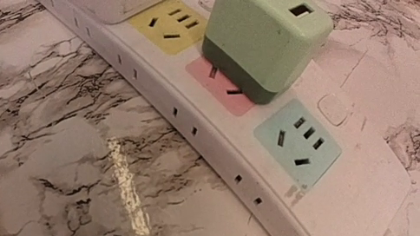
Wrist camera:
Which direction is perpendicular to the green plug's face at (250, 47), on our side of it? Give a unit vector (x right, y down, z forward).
[-0.70, 0.51, -0.50]
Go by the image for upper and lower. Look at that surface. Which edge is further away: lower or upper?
Lower.
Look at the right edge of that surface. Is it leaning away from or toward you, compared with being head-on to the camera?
Toward.
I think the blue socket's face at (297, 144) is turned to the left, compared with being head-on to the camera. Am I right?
No.
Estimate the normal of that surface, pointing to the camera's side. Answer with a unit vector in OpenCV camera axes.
[0.20, -0.49, -0.85]
